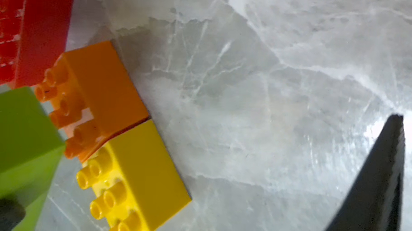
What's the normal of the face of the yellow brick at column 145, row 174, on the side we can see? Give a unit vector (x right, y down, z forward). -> [0.43, -0.30, -0.85]
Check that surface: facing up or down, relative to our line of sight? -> up
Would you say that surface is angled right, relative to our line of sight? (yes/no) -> yes
